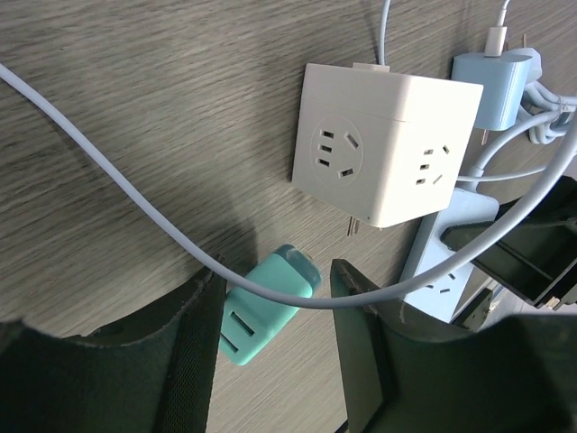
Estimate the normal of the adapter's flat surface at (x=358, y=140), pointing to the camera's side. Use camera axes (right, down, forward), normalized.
x=-0.77, y=0.17, z=-0.62
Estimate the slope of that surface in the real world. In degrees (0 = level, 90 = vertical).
89°.
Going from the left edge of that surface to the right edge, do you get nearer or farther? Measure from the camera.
Nearer.
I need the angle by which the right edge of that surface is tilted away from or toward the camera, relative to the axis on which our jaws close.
Toward the camera by 51°.
